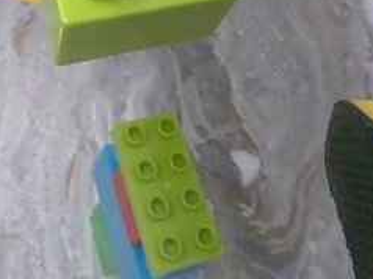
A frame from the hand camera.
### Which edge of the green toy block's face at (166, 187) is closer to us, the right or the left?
Left

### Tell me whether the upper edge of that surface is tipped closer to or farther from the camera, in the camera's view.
Farther

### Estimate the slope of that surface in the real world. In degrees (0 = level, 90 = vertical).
1 degree

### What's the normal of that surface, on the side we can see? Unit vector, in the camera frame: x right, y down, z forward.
[0.26, -0.35, -0.90]

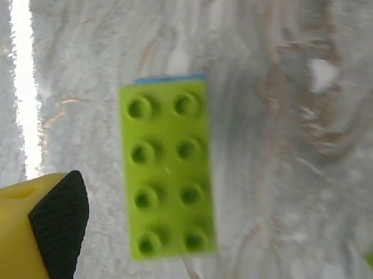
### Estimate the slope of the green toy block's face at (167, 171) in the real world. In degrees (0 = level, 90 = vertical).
3 degrees

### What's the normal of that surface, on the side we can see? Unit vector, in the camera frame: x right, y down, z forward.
[-0.02, 0.18, -0.98]

